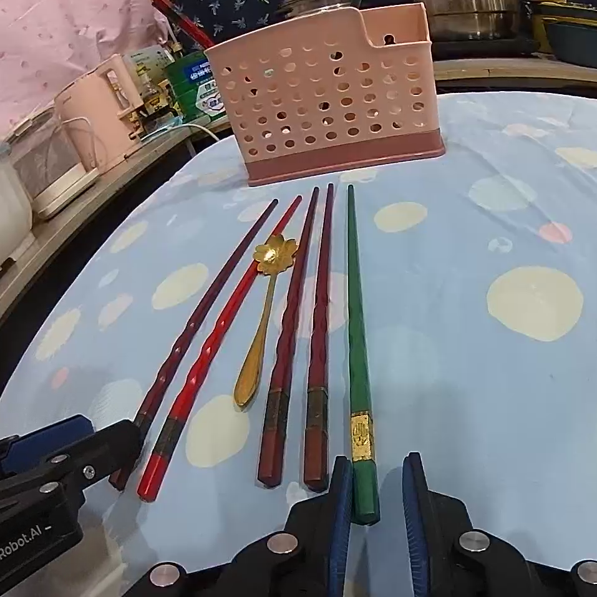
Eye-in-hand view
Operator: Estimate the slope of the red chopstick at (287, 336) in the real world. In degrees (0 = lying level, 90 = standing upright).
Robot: 1 deg.
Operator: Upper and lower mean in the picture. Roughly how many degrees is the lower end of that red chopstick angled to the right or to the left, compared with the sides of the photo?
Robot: 9 deg left.
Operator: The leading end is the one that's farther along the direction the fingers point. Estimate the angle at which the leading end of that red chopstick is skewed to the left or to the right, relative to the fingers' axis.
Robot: 3 deg left.
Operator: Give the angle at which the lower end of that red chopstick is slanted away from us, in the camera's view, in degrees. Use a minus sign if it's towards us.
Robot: -54
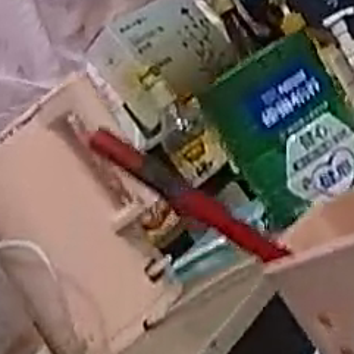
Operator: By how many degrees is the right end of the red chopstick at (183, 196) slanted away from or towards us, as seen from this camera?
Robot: 7 deg away.
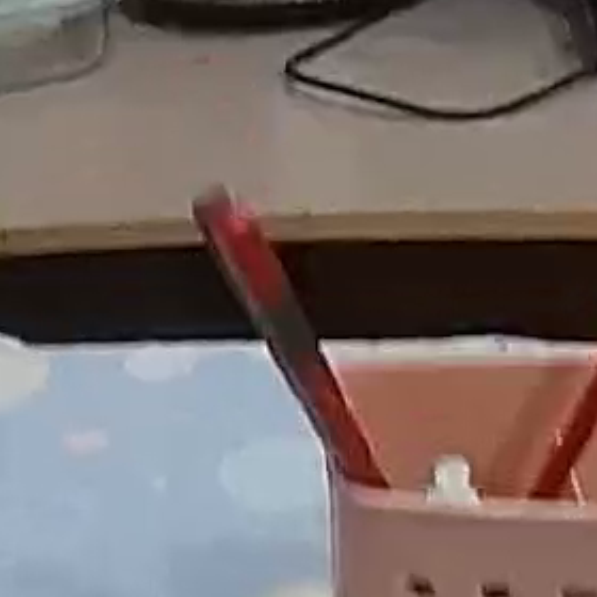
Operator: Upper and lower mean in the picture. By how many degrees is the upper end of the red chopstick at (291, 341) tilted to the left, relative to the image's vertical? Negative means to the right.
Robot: 28
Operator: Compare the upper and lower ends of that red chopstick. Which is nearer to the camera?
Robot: Upper.
